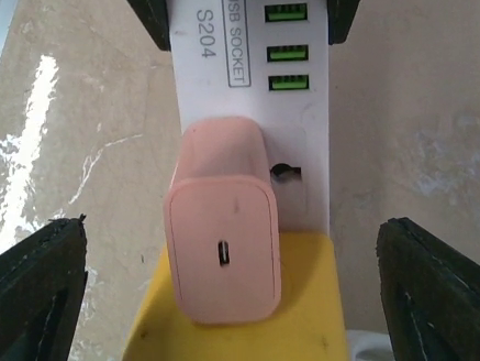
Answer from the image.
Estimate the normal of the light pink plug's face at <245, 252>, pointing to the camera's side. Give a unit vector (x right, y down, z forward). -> x=0.02, y=0.46, z=-0.89
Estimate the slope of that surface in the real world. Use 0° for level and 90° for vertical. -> 38 degrees
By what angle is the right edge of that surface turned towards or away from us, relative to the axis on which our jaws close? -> 0 degrees
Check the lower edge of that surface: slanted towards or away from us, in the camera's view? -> away
